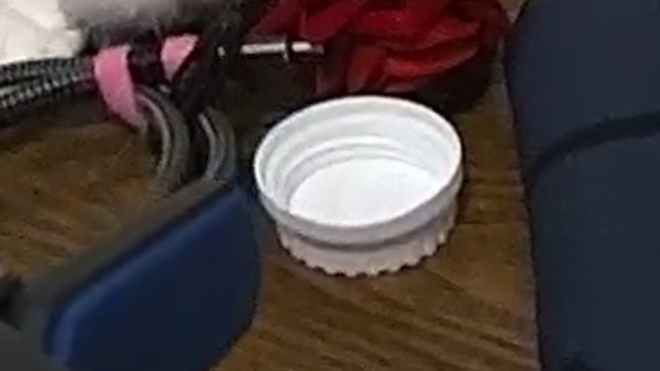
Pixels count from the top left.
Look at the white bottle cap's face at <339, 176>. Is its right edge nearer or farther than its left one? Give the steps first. Normal (right, down, forward): x=-0.11, y=-0.70, z=-0.71
Result: Nearer
